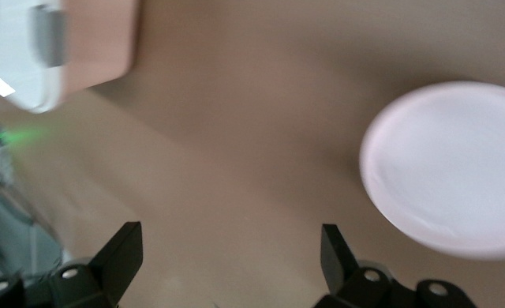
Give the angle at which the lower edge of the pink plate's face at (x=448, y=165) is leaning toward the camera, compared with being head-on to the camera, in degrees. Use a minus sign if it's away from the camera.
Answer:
-23
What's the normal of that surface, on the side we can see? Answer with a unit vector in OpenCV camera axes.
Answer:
[-0.48, 0.35, -0.80]
